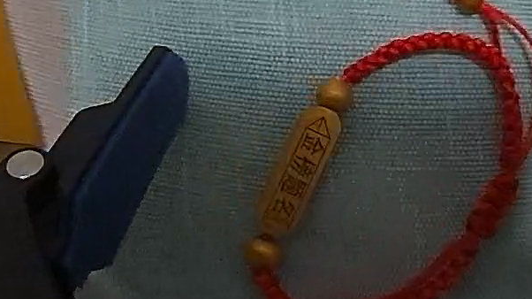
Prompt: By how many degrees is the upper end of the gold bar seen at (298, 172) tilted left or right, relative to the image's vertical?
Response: Right by 25 degrees.

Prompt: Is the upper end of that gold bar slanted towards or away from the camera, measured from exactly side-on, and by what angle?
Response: Towards by 7 degrees.

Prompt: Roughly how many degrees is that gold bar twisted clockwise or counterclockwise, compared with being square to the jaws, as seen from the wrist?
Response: Clockwise by 28 degrees.

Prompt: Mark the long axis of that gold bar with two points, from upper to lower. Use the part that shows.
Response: (327, 108) and (269, 235)

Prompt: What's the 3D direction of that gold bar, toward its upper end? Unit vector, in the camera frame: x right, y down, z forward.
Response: (0.41, -0.90, -0.11)

